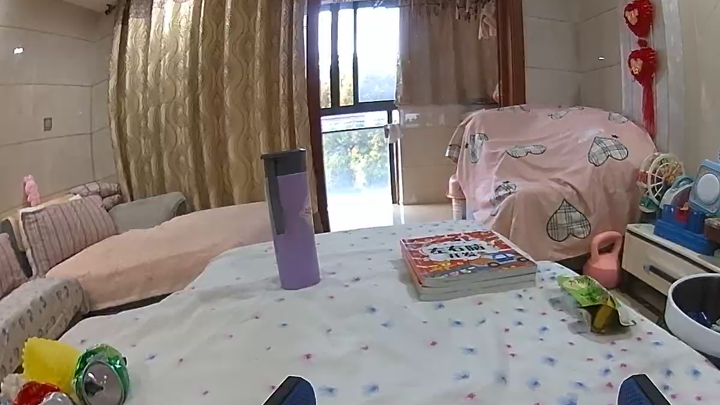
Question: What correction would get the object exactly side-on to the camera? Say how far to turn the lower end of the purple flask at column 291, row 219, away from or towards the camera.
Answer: Turn it 12 degrees towards the camera.

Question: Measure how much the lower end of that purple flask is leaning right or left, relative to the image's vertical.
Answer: 8 degrees right.

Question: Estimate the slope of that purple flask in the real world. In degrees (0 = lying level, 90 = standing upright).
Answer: 89 degrees.

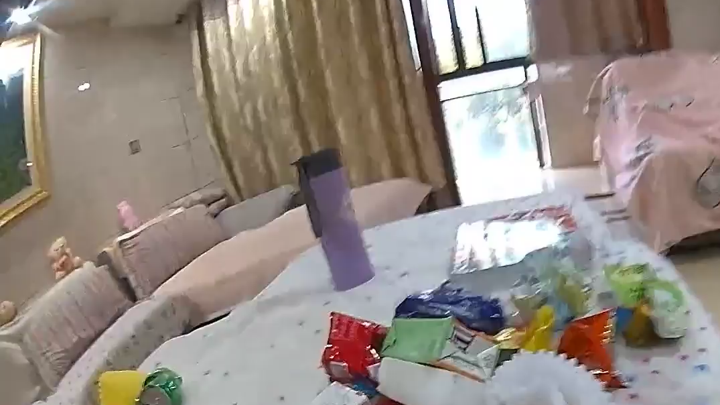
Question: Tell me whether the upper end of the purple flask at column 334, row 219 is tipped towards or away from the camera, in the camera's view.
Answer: Towards the camera.

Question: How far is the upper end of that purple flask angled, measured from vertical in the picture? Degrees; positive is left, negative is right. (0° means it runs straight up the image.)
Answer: 16

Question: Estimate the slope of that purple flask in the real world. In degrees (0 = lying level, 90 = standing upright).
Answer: 88 degrees.

